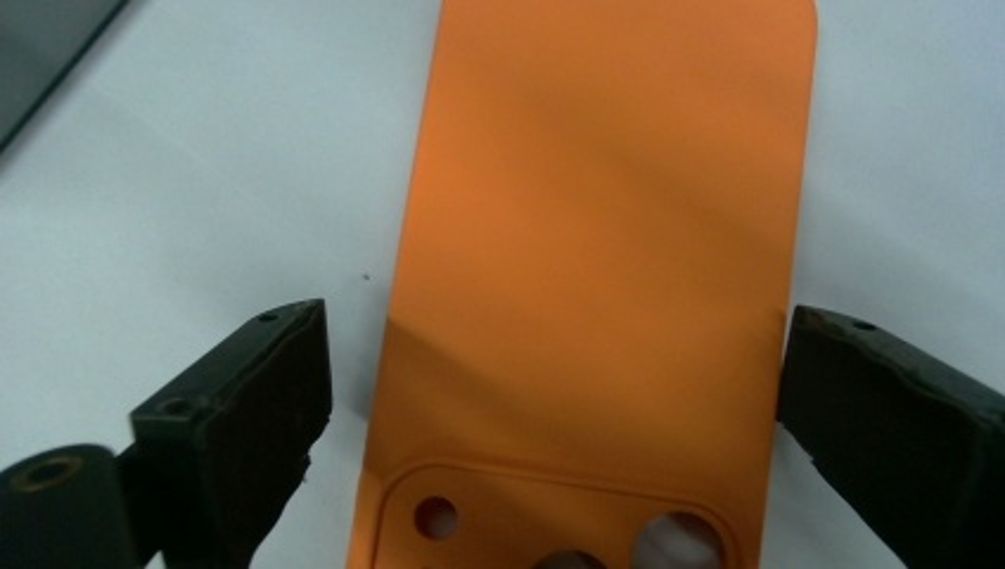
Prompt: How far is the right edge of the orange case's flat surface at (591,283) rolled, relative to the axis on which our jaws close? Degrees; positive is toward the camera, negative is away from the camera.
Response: -1

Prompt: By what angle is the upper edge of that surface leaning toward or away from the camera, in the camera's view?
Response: away by 4 deg

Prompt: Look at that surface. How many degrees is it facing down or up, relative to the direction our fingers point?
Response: up by 21 deg

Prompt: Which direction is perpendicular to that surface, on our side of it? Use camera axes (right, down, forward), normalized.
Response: [0.02, -0.07, -1.00]

